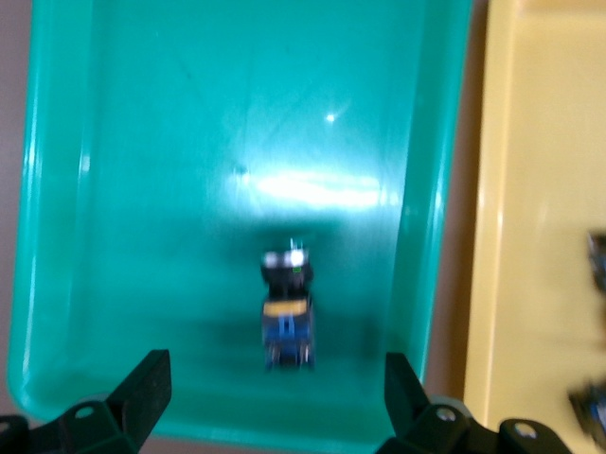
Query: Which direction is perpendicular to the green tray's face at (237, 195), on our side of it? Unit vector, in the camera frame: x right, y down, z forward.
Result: x=-0.03, y=0.03, z=-1.00
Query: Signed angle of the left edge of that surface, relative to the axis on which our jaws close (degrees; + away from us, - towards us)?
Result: 2
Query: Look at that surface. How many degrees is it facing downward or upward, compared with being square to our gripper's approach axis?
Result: 5 degrees up
